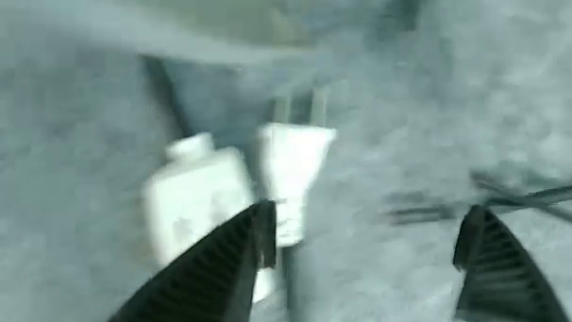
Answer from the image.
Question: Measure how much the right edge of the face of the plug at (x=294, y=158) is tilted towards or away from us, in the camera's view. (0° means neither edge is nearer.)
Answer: Away from us by 5 degrees

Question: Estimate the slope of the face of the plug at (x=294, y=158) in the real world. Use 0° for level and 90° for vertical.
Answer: 0 degrees

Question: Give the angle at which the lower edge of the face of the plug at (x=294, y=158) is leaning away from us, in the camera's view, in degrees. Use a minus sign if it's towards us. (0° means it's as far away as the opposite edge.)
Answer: 20

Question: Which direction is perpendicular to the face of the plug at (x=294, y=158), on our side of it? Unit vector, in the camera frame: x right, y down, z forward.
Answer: x=0.06, y=0.35, z=-0.94

